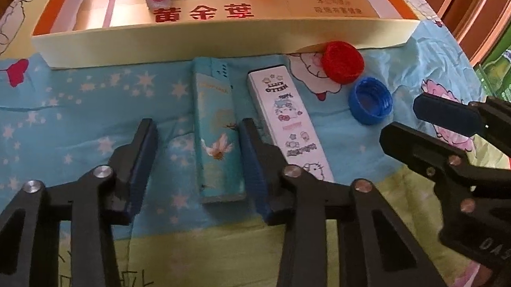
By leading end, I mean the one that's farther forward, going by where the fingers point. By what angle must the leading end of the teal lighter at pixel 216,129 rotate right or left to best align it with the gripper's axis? Turn it 2° right.
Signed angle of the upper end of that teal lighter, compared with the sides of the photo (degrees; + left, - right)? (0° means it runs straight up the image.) 4
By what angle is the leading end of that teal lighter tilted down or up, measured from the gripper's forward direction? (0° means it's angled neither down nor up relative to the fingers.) 34° up.
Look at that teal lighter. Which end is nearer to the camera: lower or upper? The lower end.
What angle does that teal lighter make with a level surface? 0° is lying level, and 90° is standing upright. 3°.
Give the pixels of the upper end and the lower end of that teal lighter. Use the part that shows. 210,56 and 221,202
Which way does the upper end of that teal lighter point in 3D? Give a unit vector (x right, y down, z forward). x=-0.15, y=-0.93, z=0.34
